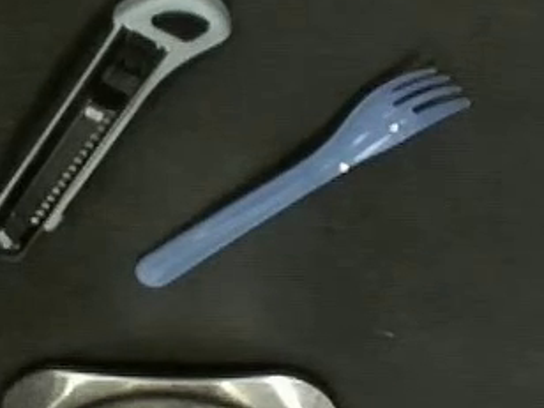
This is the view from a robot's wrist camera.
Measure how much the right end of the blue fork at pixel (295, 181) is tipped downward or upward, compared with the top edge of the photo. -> 33 degrees up
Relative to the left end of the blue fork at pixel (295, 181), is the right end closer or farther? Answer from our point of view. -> closer
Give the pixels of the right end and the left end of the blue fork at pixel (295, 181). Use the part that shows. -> (452, 77) and (141, 282)
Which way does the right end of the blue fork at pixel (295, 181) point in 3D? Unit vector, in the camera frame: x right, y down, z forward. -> [0.77, -0.51, -0.38]
